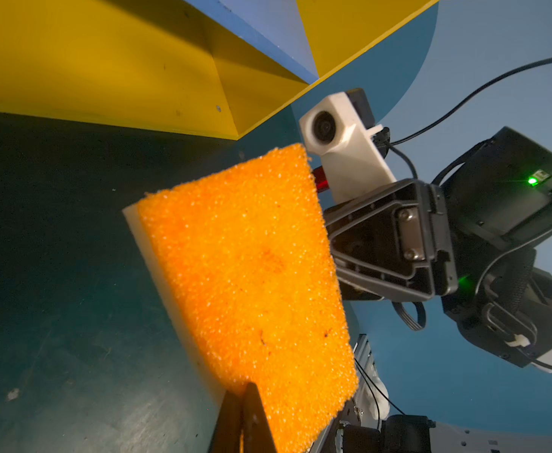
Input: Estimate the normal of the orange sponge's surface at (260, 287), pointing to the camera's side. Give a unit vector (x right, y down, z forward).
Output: (0.63, -0.13, -0.77)
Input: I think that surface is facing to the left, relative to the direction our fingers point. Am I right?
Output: no
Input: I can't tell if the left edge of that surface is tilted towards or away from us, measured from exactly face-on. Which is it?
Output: towards us
